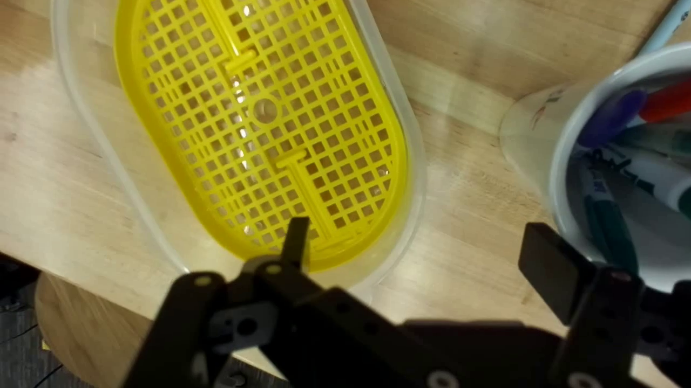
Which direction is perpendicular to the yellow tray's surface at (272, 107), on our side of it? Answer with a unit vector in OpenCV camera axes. [-0.16, 0.23, -0.96]
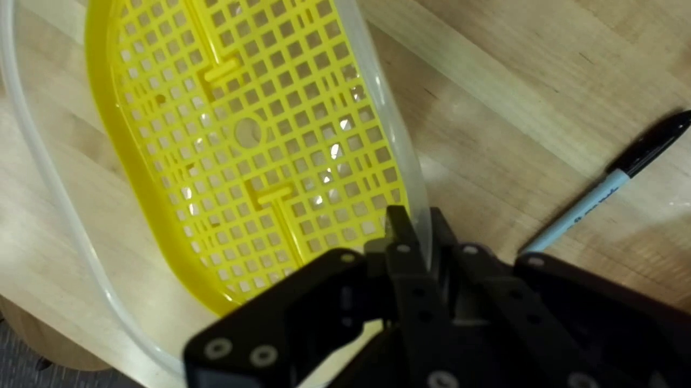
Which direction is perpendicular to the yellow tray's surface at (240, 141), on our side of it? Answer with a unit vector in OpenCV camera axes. [-0.29, 0.26, -0.92]
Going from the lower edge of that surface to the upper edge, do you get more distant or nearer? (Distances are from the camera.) nearer
